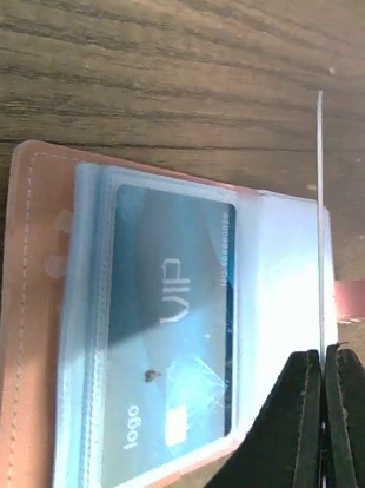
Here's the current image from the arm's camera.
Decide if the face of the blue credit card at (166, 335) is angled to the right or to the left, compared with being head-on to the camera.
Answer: Right
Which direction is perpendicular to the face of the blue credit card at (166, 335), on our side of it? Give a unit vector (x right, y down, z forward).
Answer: (0.65, -0.02, -0.76)
